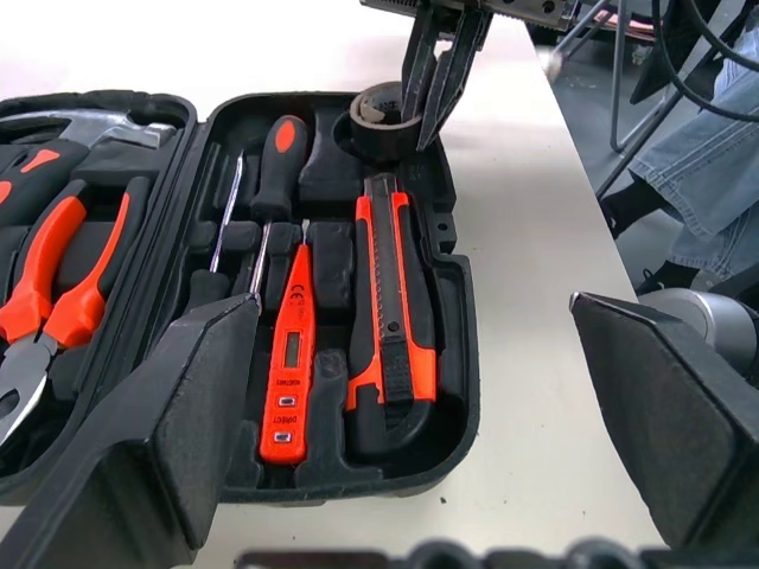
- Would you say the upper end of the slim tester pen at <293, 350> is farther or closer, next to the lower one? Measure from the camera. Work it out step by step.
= Ends: upper <306, 244>; lower <279, 463>
Axis, lower to upper (right, down, forward): x=-0.01, y=-0.78, z=0.62
Result: farther
